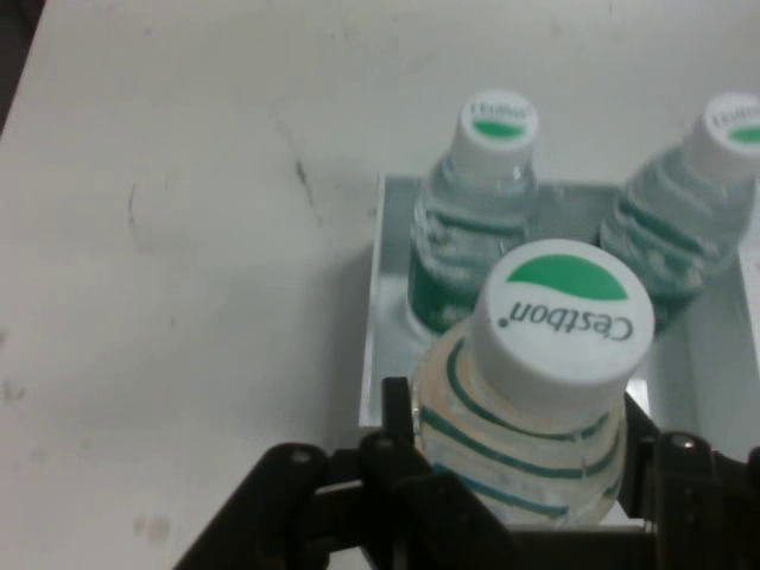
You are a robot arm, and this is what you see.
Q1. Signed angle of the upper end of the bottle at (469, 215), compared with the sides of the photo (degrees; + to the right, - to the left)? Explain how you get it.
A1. Ends: upper (516, 93); lower (425, 330)
Result: 21

